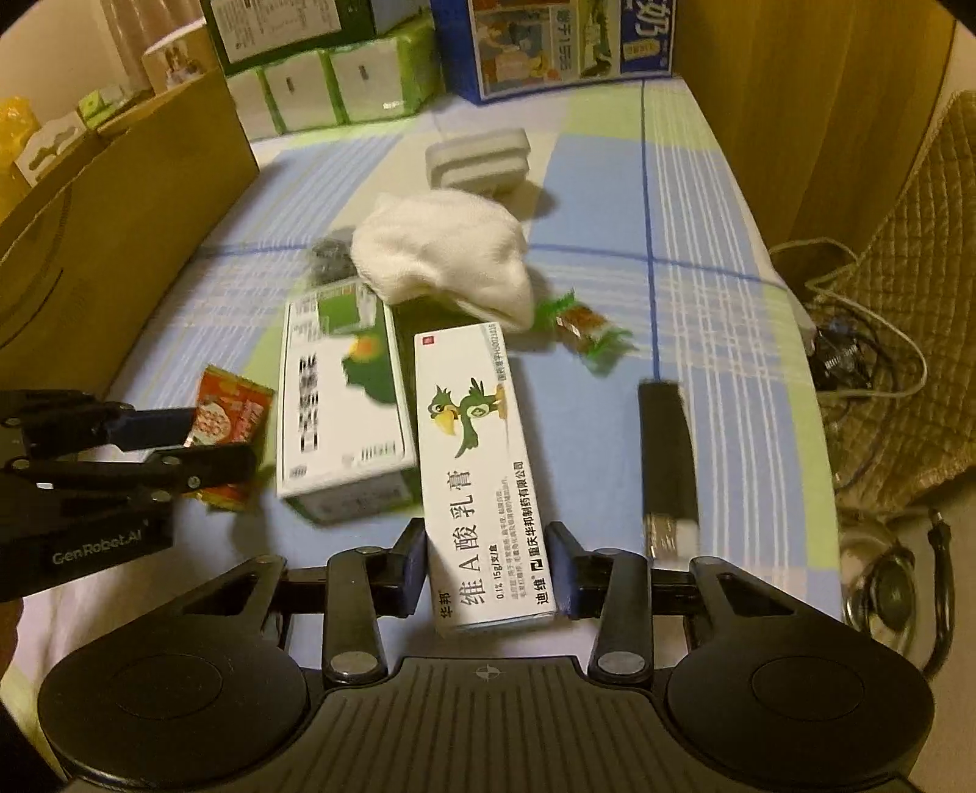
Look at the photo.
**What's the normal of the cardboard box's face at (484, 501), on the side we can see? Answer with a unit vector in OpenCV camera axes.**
[-0.07, -0.53, -0.84]

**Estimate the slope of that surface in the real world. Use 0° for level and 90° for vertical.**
1°

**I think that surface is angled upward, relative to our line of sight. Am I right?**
Yes

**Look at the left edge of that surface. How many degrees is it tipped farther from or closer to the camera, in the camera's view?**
Farther by 5°

